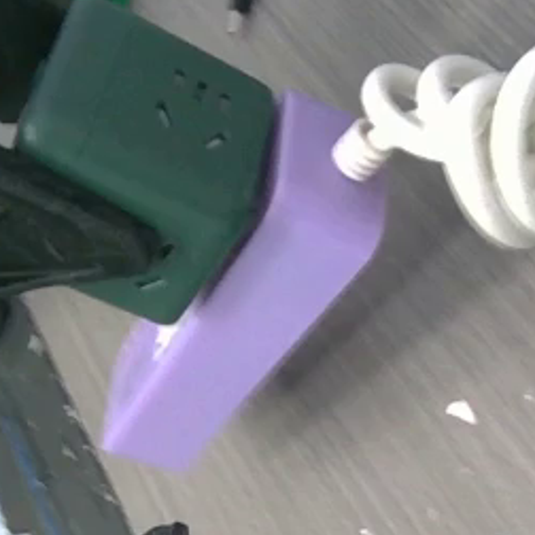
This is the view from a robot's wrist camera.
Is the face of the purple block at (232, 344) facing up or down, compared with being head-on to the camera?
Down.
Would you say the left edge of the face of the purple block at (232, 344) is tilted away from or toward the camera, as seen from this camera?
Away from the camera.
